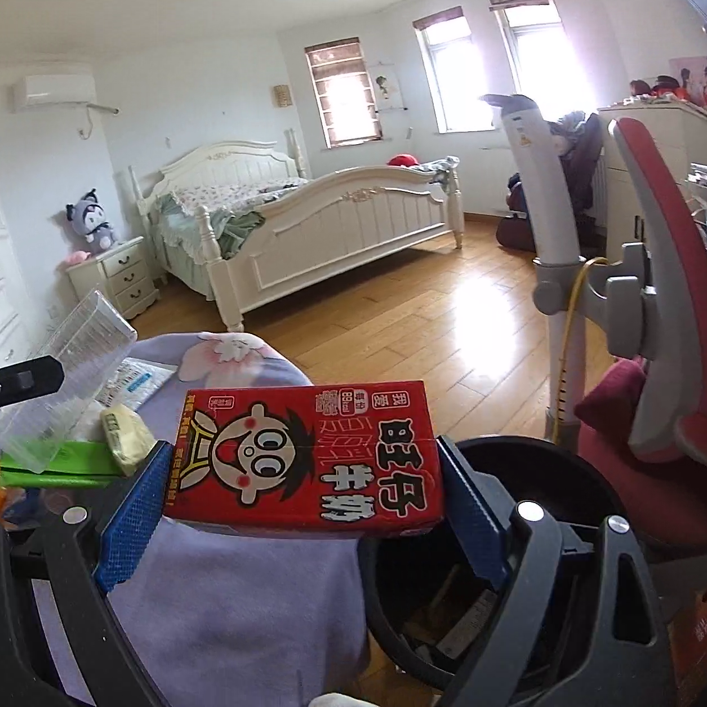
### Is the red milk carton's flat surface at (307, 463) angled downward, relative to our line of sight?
No.

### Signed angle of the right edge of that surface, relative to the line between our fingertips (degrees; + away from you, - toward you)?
-8

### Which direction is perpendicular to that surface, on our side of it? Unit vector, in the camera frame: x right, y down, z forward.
x=-0.01, y=-0.62, z=-0.79

